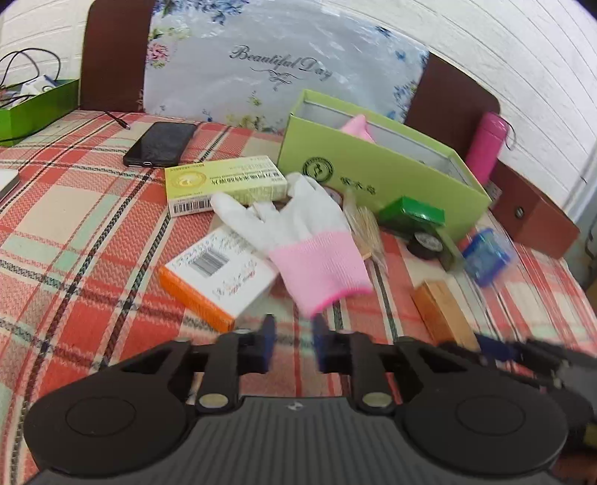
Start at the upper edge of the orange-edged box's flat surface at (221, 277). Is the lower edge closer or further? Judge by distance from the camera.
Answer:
closer
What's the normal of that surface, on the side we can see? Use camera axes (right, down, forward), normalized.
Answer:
(0.27, -0.73, -0.63)
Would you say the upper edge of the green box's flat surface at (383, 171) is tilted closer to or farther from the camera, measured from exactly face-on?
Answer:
closer
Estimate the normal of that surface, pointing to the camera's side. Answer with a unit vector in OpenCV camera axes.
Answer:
(-0.13, 0.68, -0.72)
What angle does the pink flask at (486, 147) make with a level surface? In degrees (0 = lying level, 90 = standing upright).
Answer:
81°
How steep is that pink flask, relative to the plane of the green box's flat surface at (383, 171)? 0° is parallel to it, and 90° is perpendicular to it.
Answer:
10°
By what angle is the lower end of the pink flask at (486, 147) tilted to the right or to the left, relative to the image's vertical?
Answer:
19° left
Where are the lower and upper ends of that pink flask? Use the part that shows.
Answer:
(473, 180) and (497, 114)
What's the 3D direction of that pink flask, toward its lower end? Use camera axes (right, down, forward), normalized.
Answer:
(-0.18, 0.81, 0.55)
